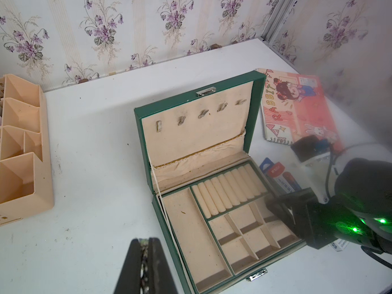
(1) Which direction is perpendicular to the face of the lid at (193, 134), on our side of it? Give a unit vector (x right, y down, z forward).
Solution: (0.56, 0.56, -0.62)
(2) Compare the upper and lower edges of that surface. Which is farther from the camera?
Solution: lower
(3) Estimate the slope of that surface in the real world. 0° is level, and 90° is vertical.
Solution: 69°
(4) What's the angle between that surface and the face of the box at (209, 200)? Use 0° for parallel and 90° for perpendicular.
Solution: 68°
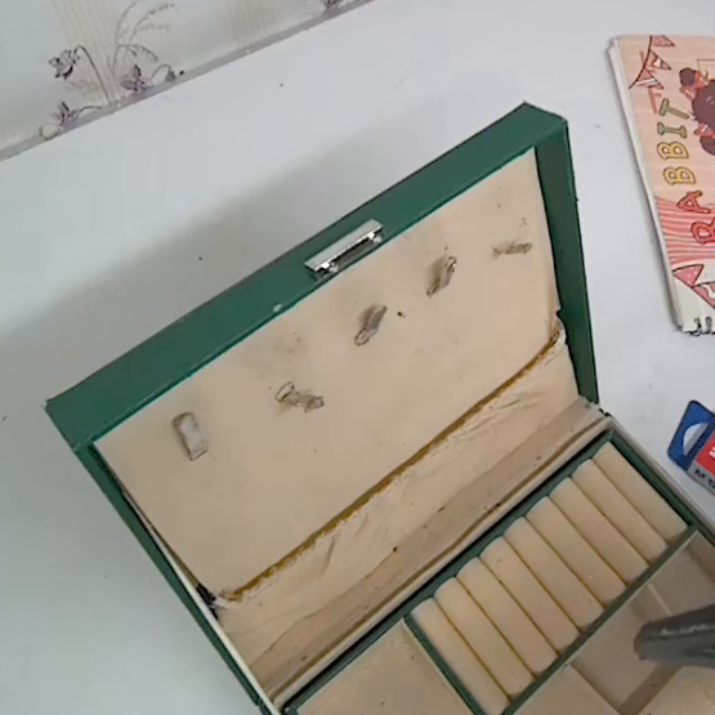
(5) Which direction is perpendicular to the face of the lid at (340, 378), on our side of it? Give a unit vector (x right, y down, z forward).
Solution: (0.57, 0.44, -0.69)
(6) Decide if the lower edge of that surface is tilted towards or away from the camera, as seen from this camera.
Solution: away
